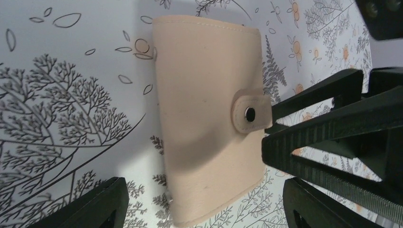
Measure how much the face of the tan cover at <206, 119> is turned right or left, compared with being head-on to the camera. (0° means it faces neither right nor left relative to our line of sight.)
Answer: Right by 31°.
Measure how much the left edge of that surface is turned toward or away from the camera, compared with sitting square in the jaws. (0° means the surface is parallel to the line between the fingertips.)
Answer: Toward the camera by 31°.
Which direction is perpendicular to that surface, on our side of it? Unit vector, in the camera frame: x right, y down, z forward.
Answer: (0.49, 0.07, -0.87)
